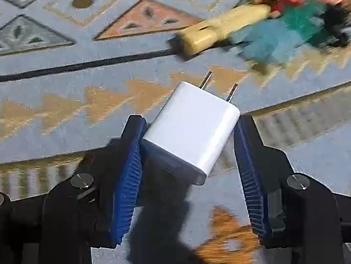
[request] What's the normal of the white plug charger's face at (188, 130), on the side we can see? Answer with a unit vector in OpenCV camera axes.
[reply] x=0.02, y=-0.36, z=-0.93
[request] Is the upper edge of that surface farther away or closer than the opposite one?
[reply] farther away
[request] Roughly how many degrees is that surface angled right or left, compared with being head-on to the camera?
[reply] right by 4 deg
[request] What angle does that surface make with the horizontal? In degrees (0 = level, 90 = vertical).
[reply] 9 deg
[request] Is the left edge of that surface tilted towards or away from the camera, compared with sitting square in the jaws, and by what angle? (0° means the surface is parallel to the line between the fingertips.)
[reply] towards the camera by 3 deg
